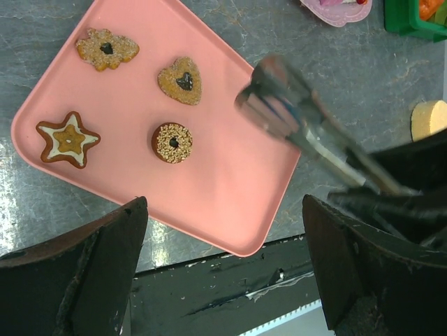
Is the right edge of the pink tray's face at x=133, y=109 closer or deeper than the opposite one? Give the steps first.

Normal (right, down, forward): x=0.52, y=0.04, z=-0.85
Result: deeper

